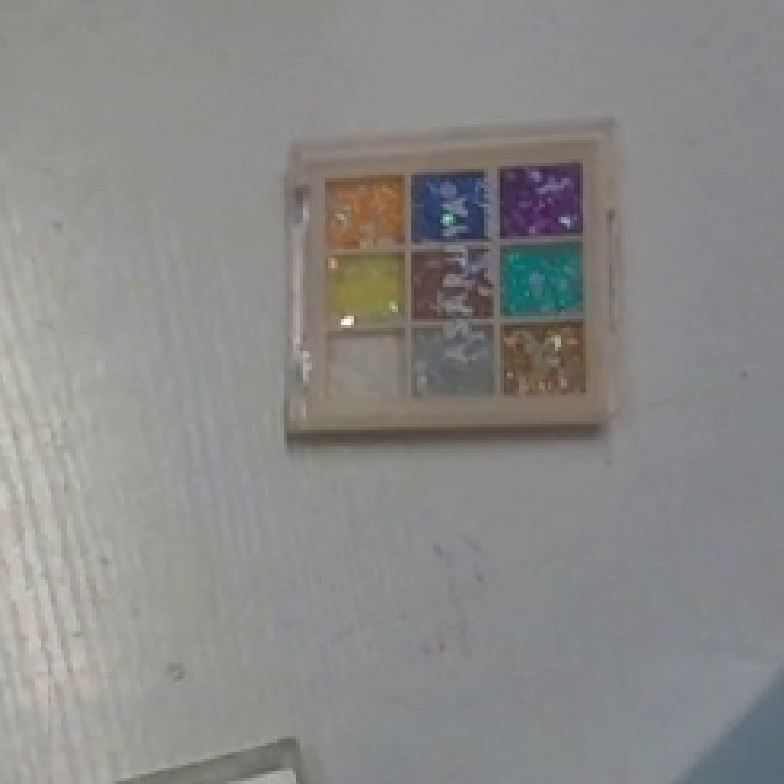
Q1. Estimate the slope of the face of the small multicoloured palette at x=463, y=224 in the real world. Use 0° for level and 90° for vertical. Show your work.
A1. Normal (right, down, forward): x=0.18, y=-0.37, z=-0.91
Up: x=0.21, y=-0.36, z=-0.91
Result: 2°

